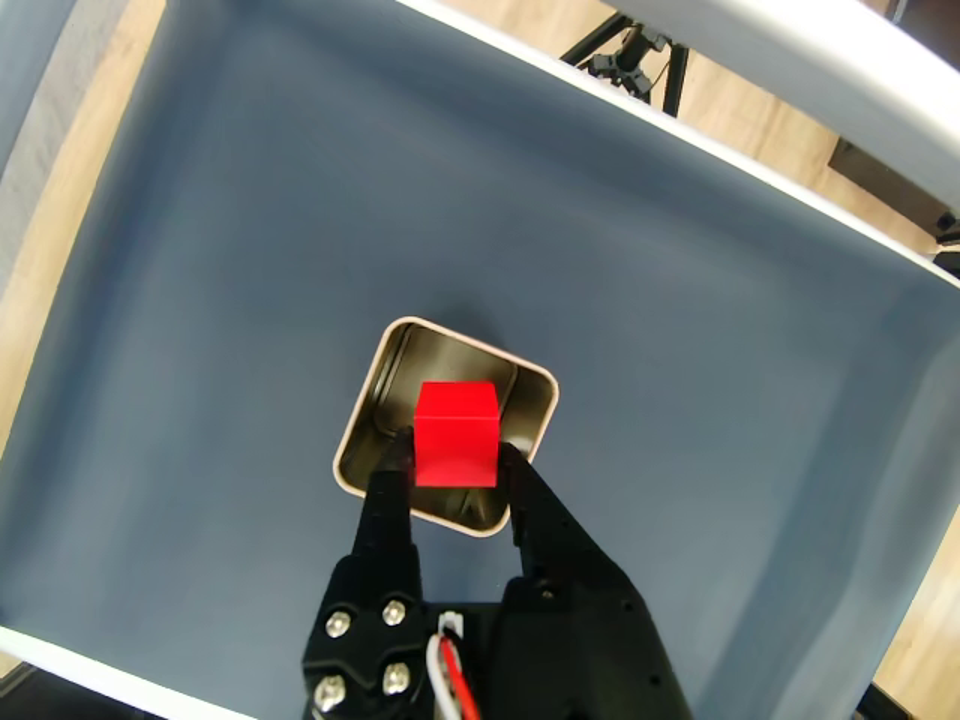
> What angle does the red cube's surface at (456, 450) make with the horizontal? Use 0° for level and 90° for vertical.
13°
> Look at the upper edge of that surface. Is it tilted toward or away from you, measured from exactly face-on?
Toward
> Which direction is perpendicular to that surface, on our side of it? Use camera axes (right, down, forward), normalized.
[0.03, 0.24, -0.97]
